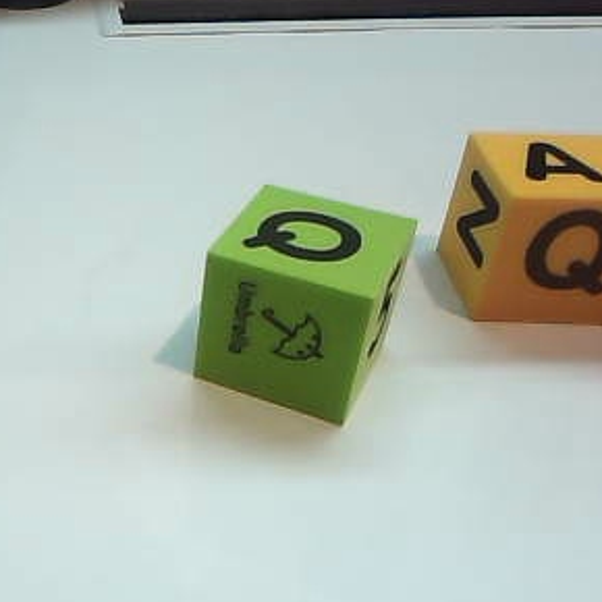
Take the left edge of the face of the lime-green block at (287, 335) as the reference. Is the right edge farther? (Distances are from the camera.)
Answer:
No
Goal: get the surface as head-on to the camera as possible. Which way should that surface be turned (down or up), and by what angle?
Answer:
Turn it 34° up
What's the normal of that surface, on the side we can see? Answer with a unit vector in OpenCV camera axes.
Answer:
[-0.29, 0.51, -0.81]
